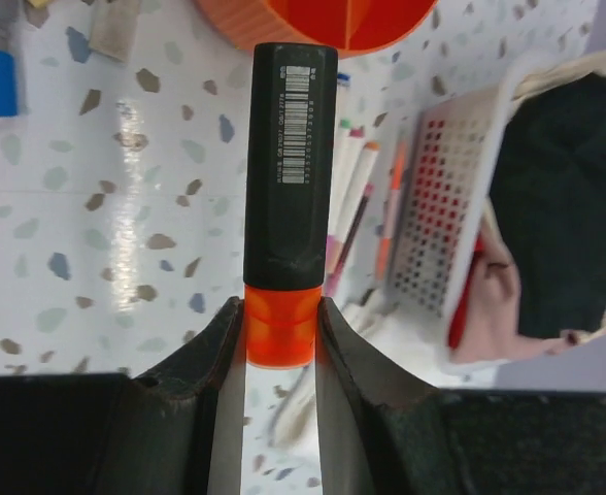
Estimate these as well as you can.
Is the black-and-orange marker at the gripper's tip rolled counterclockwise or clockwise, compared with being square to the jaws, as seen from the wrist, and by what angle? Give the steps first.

Ends: upper (x=297, y=44); lower (x=278, y=368)
Axis, lower to upper (right, down, forward): (0.07, -0.96, -0.28)
Fingers: (-0.03, -0.76, 0.65)
Result: CW by 4°

